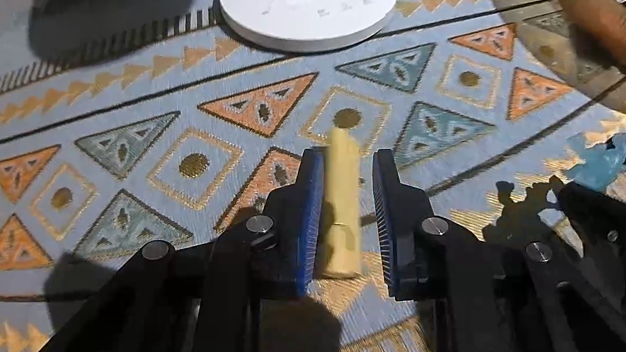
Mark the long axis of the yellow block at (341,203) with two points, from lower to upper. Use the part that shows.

(339,278) and (344,128)

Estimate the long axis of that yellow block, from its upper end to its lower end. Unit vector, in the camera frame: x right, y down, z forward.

[-0.08, 0.90, -0.43]

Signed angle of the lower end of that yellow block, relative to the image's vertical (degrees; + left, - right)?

2

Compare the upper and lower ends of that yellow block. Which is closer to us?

Lower.

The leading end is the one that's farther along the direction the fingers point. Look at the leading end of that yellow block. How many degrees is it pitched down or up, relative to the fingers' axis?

31° up.

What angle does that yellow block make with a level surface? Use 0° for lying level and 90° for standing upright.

0°.

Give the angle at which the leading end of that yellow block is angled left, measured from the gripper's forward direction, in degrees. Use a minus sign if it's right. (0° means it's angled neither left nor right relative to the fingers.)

-2

